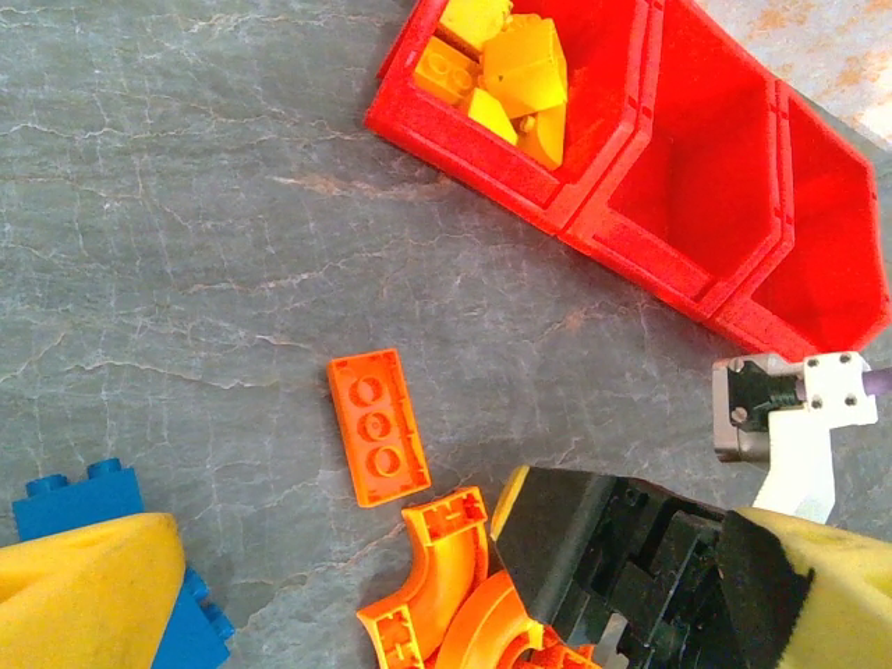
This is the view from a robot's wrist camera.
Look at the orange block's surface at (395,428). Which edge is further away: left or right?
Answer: Right
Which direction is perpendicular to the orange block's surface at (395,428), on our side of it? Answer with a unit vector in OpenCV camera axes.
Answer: x=0.37, y=-0.26, z=-0.89
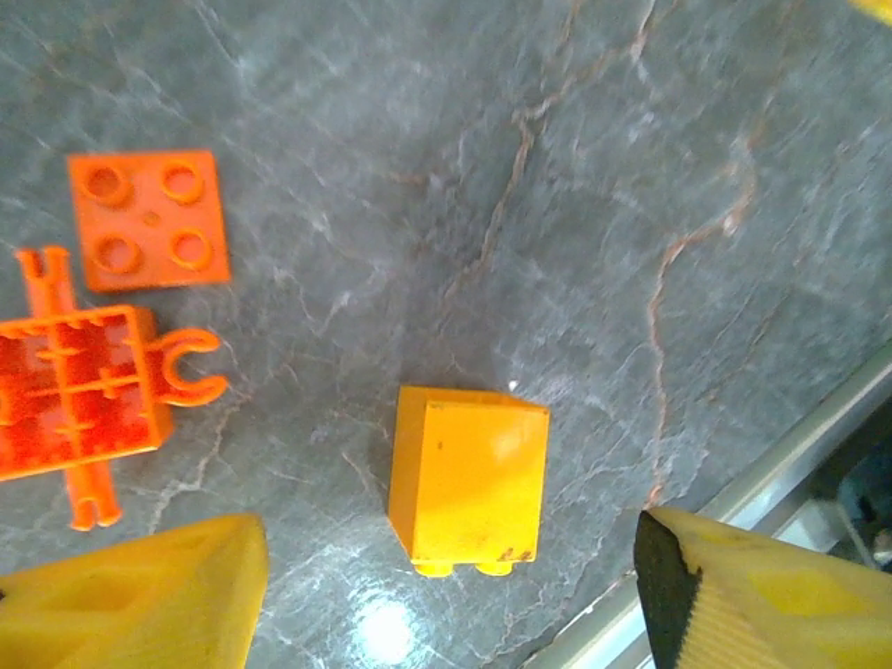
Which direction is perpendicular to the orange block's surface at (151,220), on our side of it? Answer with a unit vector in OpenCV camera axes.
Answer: x=0.30, y=0.01, z=-0.95
